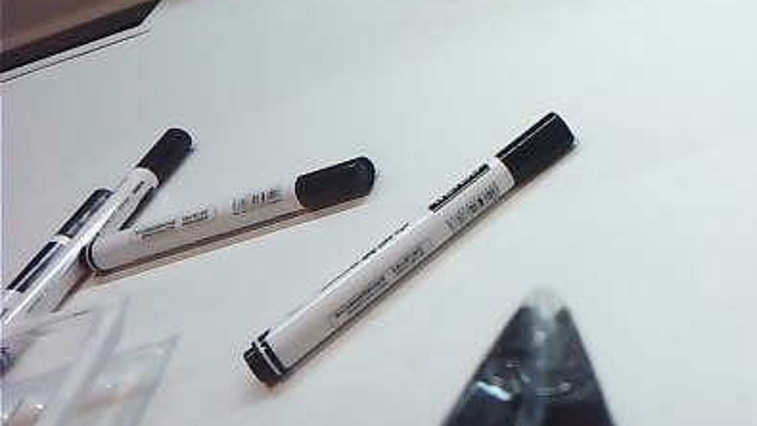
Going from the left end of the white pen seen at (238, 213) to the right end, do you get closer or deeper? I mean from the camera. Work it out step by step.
Ends: right (375, 171); left (83, 260)
Axis, left to right (right, down, forward): (0.87, -0.23, -0.42)
Result: closer
